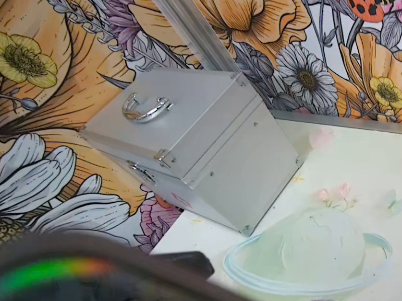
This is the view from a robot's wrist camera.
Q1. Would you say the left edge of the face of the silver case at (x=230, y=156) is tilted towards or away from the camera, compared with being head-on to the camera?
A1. towards

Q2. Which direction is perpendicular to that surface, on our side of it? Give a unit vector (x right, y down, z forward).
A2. x=0.45, y=0.12, z=-0.88

